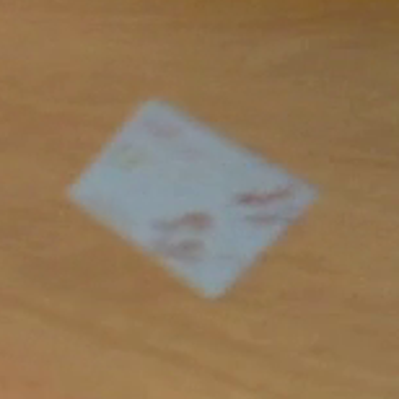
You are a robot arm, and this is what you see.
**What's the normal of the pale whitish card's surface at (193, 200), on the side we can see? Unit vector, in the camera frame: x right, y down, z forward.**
(-0.36, -0.33, -0.87)

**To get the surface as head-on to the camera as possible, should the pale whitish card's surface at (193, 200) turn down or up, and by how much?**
Turn it 20 degrees down

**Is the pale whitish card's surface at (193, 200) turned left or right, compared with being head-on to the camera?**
Left

